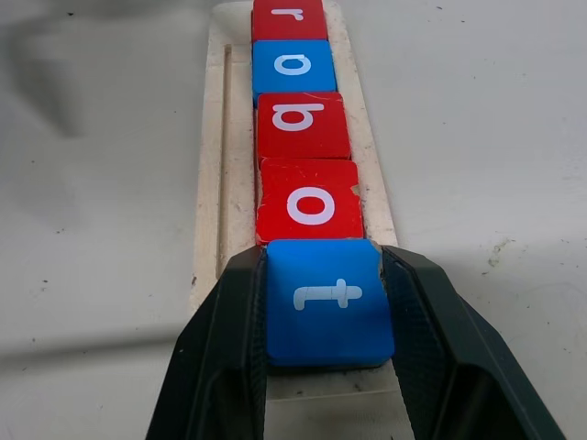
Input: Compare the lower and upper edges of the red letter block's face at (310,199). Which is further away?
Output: upper
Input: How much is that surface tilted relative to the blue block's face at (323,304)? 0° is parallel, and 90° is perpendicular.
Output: 1 degree
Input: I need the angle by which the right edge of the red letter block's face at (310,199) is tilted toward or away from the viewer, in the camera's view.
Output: 4 degrees away
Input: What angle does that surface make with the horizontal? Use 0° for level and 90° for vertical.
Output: 1 degree
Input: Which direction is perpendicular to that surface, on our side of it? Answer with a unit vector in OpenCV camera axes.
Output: [0.02, -0.47, -0.88]
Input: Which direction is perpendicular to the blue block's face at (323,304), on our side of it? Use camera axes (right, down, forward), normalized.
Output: [0.02, -0.46, -0.89]
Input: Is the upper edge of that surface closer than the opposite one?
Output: no
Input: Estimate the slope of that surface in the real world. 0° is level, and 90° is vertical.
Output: 2 degrees
